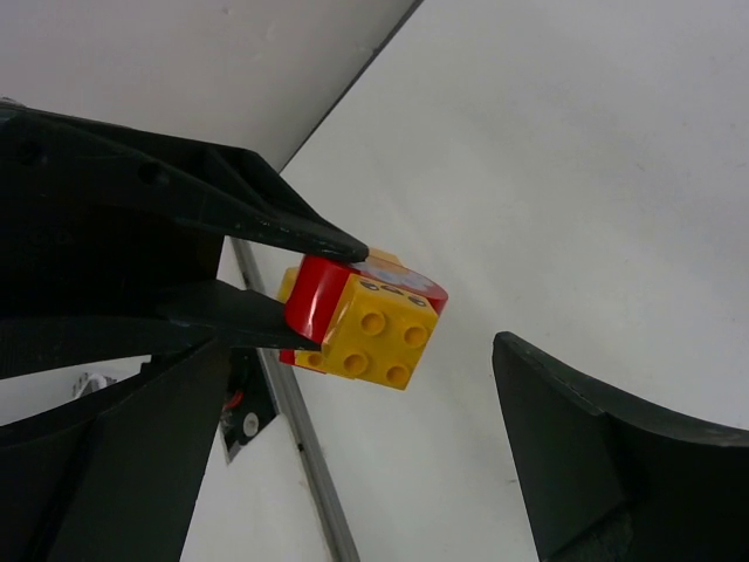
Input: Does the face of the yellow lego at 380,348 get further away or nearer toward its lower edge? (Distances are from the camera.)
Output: Further away.
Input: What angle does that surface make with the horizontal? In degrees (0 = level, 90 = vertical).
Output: 55 degrees.
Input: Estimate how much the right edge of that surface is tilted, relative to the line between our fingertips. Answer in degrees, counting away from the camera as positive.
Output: 2
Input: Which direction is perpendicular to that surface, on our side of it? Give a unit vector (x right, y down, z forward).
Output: [0.02, 0.36, -0.93]
